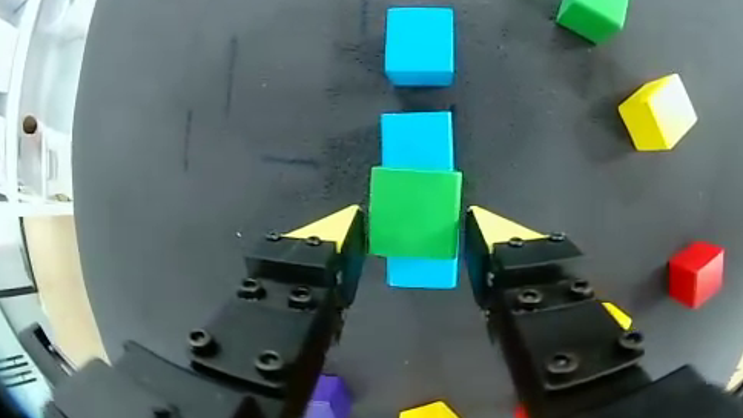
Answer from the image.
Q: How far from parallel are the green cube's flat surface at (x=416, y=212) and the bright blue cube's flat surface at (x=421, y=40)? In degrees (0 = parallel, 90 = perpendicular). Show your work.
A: Normal (right, down, forward): (-0.19, 0.14, -0.97)
Other normal: (-0.18, 0.17, -0.97)
Result: 2 deg
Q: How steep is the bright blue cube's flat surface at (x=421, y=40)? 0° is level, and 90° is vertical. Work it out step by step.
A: Normal (right, down, forward): (-0.18, 0.17, -0.97)
Up: (-0.18, 0.17, -0.97)
Result: 0 deg
